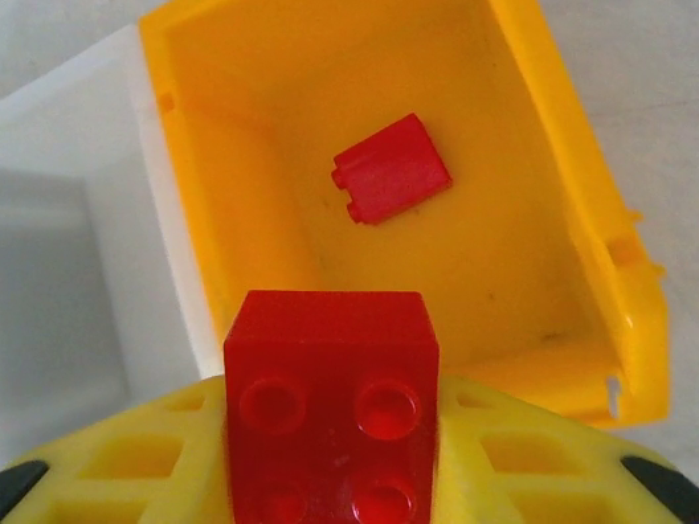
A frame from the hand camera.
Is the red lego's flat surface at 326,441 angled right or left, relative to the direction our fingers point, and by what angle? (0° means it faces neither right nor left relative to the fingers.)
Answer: Left by 2°
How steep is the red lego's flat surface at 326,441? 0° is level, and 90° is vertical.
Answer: 22°
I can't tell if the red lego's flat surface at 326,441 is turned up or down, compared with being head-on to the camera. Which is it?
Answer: Down
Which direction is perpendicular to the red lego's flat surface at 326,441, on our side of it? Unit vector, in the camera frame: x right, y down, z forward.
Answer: (0.01, 0.25, -0.97)
